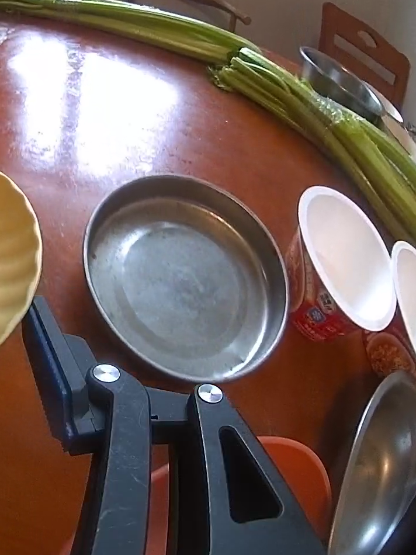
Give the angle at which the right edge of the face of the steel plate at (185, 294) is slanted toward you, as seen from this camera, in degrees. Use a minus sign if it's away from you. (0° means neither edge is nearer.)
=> -27
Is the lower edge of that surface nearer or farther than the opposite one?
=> Nearer.
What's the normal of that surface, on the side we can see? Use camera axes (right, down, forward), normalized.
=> x=0.44, y=-0.50, z=-0.75
